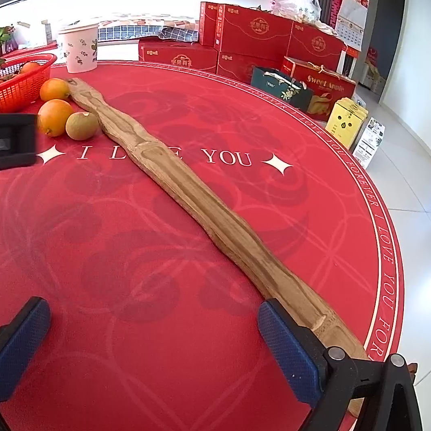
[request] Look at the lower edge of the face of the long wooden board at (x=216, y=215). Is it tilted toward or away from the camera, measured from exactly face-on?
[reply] toward the camera
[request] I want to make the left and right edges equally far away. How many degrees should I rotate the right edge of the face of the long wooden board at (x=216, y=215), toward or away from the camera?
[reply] turn it toward the camera by 13 degrees
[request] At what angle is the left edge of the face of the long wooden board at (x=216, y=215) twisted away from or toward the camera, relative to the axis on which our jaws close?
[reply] away from the camera by 2 degrees
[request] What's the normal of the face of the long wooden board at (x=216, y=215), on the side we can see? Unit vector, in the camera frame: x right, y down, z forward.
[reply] x=0.17, y=-0.64, z=-0.75
